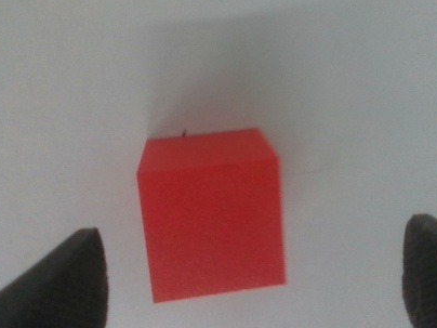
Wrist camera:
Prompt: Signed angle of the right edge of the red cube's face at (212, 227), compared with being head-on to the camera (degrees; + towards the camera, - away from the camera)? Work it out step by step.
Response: Normal (right, down, forward): x=0.14, y=0.17, z=-0.98
Result: -8

